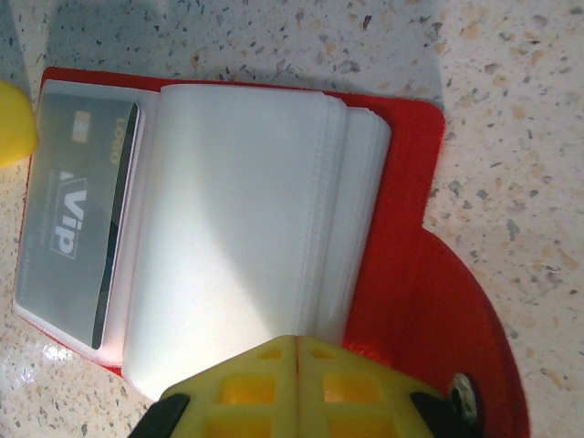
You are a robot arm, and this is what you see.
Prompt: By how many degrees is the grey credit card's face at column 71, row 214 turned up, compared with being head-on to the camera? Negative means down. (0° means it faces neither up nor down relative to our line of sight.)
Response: 2

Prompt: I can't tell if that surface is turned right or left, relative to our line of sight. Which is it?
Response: left

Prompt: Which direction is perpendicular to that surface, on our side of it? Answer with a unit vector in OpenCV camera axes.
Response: [-0.43, -0.01, -0.90]

